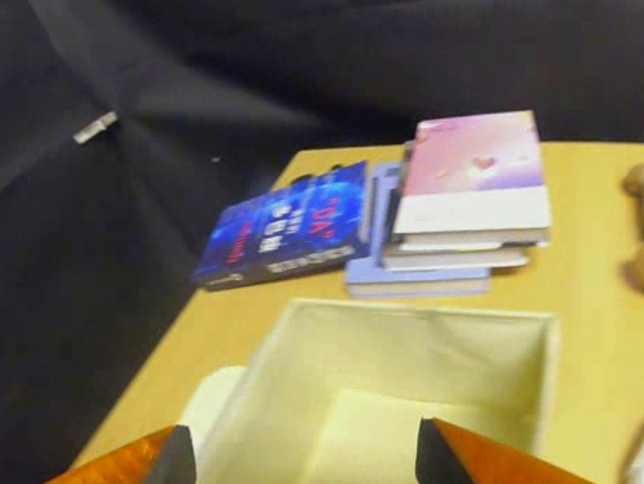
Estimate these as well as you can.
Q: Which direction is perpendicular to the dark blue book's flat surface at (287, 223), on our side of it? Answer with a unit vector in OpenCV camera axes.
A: x=-0.47, y=-0.64, z=-0.60
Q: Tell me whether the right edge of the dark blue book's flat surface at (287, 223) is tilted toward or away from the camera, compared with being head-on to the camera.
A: toward the camera
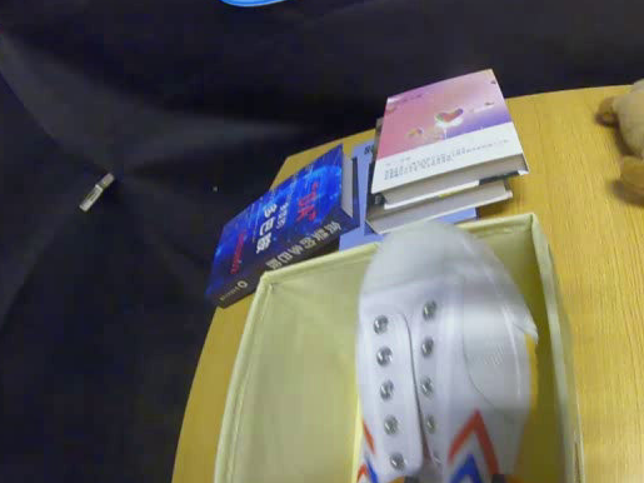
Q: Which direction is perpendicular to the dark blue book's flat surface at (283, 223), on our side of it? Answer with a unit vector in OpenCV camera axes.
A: x=-0.65, y=-0.52, z=-0.55
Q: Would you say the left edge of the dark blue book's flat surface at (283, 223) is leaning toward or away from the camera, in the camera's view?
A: away from the camera
